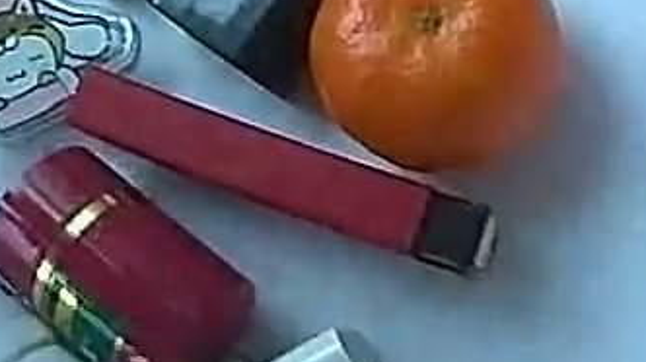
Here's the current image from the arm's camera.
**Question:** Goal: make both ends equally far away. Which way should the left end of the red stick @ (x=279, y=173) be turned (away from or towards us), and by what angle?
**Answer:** Turn it towards us by 22°.

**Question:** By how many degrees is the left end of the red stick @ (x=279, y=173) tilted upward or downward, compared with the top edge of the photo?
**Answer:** Up by 20°.

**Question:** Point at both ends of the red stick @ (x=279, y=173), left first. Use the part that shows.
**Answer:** (x=70, y=91) and (x=492, y=246)

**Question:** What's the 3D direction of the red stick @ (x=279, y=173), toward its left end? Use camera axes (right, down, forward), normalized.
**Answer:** [-0.89, -0.31, 0.33]

